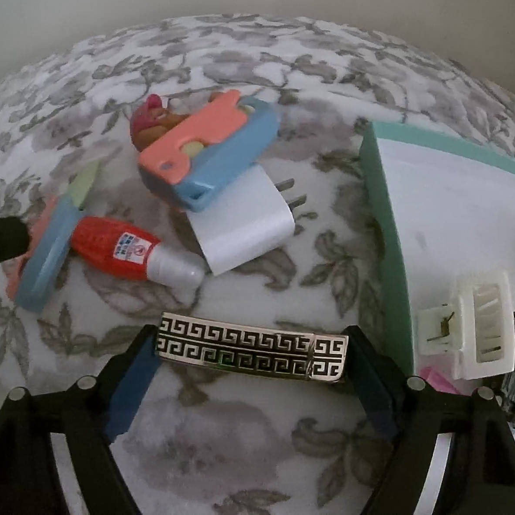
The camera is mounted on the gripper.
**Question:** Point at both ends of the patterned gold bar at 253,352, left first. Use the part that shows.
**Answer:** 156,333 and 351,362

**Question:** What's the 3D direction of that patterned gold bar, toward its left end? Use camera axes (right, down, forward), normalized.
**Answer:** x=-0.99, y=-0.12, z=0.09

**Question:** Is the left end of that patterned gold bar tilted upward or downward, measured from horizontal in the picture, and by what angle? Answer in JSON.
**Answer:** {"direction": "up", "degrees": 8}

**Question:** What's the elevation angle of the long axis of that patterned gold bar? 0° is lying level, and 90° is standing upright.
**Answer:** 1 degree

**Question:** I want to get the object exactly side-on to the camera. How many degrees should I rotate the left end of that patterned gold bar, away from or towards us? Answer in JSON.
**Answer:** {"turn": "towards", "degrees": 3}

